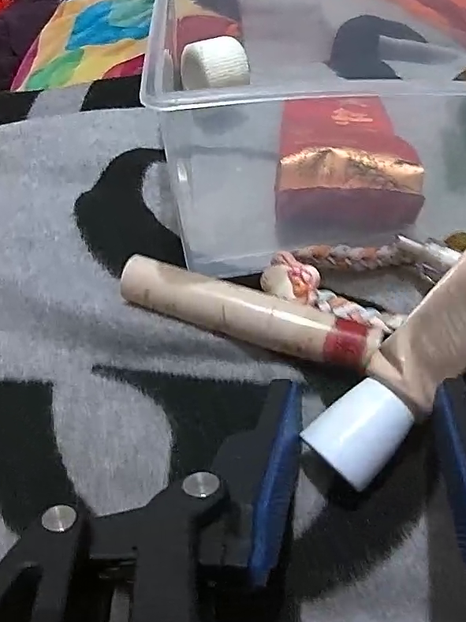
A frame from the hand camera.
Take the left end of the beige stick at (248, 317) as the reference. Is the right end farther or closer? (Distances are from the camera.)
closer
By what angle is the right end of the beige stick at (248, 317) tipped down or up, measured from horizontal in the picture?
down by 17 degrees
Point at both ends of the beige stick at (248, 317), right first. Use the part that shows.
(378, 354) and (121, 277)
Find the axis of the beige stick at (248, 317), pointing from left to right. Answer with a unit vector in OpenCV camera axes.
x=0.93, y=0.27, z=-0.26
